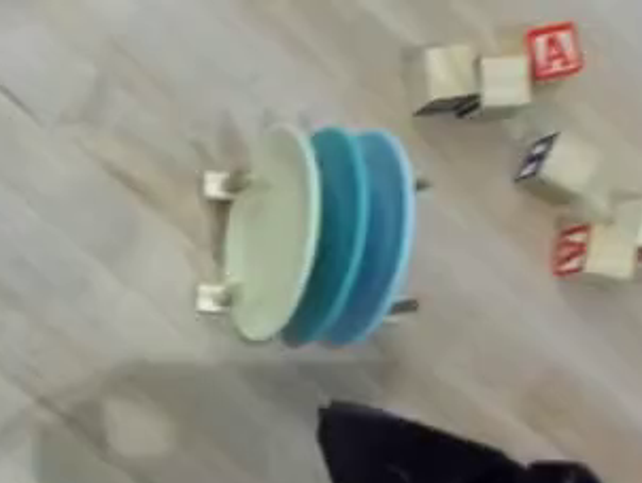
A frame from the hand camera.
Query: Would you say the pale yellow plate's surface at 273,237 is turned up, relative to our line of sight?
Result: Yep
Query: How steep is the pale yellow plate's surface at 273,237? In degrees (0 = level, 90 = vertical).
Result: 83 degrees
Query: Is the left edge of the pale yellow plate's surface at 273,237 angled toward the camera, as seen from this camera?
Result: Nope
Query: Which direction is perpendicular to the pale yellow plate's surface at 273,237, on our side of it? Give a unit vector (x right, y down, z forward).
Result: (-0.91, -0.12, -0.40)
